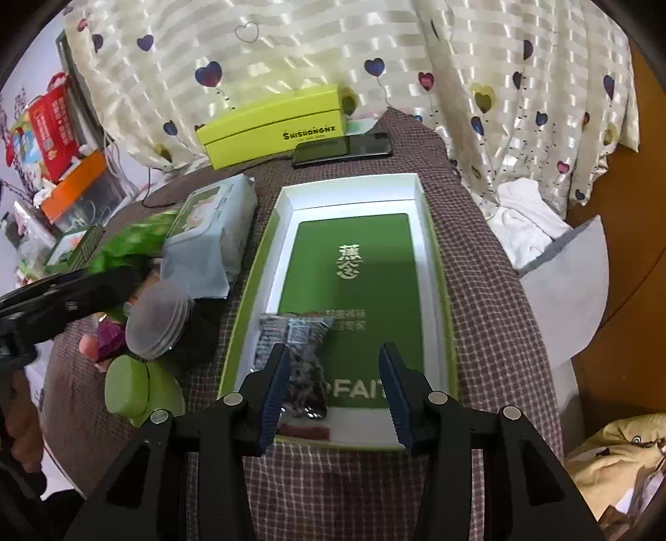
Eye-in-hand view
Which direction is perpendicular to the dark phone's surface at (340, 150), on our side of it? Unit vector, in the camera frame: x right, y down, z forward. (-0.18, -0.55, -0.81)
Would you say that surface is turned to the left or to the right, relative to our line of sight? left
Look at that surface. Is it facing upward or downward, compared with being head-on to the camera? up
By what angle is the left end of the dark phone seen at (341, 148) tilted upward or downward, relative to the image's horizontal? down by 8°
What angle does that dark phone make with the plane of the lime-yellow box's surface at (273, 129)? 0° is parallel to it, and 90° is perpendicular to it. 1°
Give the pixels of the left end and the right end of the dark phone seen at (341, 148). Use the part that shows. (290, 157) and (393, 143)
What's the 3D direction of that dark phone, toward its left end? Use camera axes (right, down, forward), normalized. (-0.98, 0.11, 0.14)
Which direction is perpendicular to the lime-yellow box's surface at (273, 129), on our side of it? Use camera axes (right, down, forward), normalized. (-0.04, 0.74, -0.67)
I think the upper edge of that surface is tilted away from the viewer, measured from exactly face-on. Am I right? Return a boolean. false
